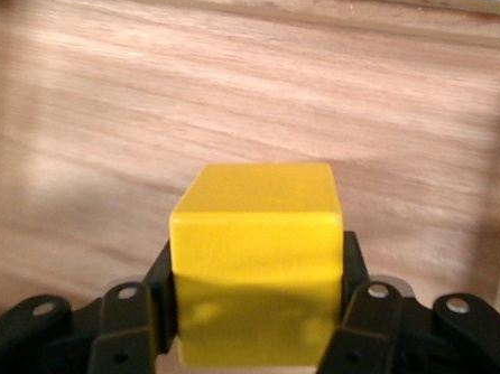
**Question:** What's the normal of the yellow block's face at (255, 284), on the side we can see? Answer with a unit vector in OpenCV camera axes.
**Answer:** x=-0.08, y=0.30, z=-0.95

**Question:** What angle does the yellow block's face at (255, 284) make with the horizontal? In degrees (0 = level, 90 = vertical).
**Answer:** 9°.

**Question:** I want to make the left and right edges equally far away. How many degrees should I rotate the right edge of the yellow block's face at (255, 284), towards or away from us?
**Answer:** Turn it 4° away from us.

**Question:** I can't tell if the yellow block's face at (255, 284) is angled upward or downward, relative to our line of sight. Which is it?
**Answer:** Down.

